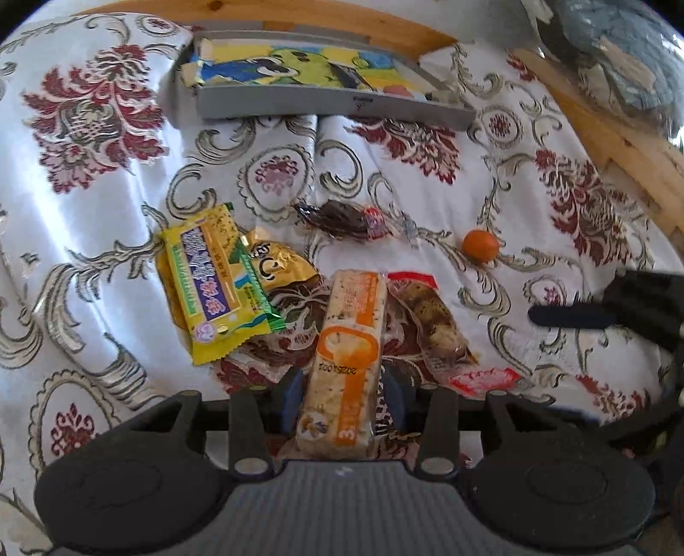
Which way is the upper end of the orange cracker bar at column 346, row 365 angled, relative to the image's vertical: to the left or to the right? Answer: to the right
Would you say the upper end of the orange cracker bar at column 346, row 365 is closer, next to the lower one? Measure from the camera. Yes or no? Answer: no
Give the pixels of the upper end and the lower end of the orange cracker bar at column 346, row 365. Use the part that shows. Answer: column 362, row 270 and column 328, row 460
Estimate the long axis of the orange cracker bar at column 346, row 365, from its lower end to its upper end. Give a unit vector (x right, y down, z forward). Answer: [0.16, -0.68, 0.72]
